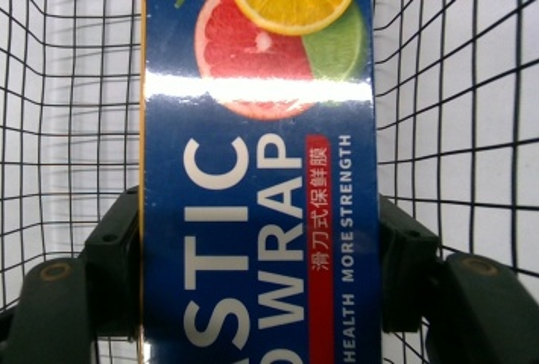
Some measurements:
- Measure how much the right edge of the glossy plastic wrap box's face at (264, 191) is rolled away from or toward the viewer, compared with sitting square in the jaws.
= toward the viewer by 3°
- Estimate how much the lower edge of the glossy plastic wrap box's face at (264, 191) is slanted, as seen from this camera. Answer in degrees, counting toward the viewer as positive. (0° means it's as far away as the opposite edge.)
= 2
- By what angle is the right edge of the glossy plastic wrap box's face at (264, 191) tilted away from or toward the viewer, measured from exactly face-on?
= away from the viewer by 6°
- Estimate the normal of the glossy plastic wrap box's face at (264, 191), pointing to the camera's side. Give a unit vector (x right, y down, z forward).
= x=0.12, y=-0.06, z=-0.99
